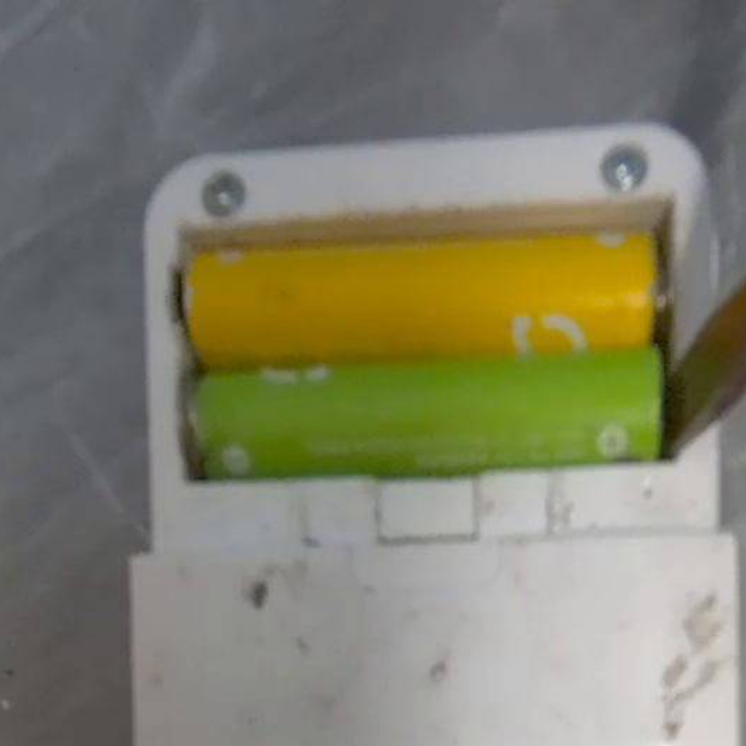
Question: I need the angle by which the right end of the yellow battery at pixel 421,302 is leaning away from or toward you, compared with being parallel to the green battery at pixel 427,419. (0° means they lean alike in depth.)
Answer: 3° away from me.

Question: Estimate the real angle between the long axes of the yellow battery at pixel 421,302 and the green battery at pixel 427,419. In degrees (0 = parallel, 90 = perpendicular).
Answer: 3°.

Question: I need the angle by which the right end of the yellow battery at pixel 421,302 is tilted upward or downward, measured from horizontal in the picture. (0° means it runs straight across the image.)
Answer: 3° upward.

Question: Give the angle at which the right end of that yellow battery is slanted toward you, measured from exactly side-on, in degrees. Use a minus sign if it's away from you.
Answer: 6

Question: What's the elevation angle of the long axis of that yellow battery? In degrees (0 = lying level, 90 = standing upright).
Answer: 11°.

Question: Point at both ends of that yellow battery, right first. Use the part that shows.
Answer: 657,288 and 184,315

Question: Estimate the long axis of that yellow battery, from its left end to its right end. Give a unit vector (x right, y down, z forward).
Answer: [0.99, -0.06, -0.15]

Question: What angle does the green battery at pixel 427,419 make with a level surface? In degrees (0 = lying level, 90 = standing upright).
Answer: 9°.

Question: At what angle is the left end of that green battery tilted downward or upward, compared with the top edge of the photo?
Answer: 2° downward.

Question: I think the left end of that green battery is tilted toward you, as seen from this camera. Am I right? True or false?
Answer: False.

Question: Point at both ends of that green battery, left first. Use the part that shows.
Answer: 192,426 and 661,412

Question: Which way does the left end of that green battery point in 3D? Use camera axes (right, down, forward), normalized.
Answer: [-0.98, 0.05, 0.20]

